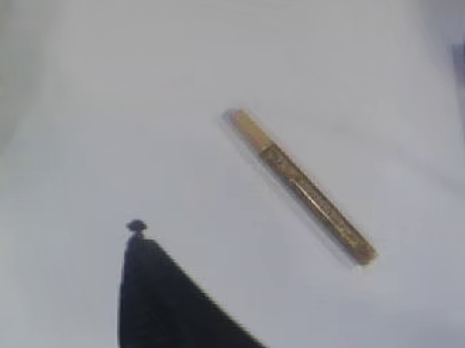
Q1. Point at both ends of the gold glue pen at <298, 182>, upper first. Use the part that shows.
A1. <231, 111> and <371, 261>

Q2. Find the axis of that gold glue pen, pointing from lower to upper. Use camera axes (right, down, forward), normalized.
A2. [-0.65, -0.76, -0.02]

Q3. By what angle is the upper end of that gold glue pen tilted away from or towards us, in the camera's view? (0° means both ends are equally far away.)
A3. 5 degrees towards

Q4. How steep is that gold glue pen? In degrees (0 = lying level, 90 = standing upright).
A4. 1 degree

